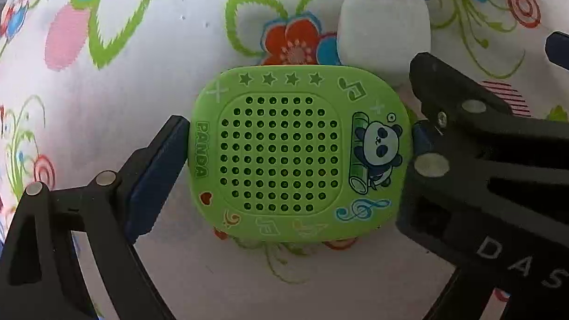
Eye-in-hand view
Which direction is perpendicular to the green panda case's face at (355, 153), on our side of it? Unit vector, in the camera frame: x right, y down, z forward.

x=-0.08, y=0.03, z=-1.00

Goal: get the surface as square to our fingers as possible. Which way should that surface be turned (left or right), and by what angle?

Turn it 3 deg right.

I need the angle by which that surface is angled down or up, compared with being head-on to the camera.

0 deg.

